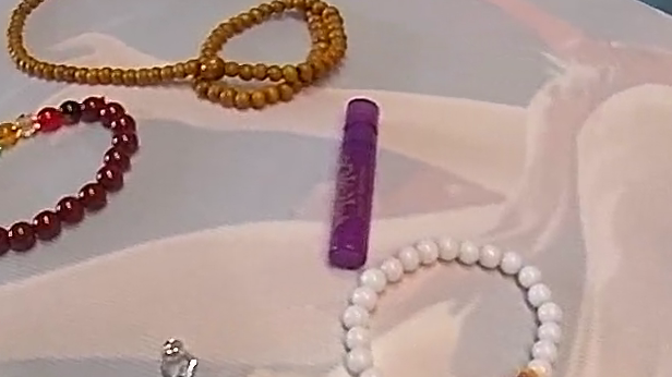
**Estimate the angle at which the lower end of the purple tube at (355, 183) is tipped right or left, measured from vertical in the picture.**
Left by 6°.

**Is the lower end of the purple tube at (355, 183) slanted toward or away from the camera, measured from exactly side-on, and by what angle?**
Toward the camera by 41°.

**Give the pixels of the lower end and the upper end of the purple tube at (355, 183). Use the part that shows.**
(345, 269) and (364, 98)

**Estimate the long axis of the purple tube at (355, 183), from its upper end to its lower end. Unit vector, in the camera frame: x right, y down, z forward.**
(-0.11, 0.77, -0.63)

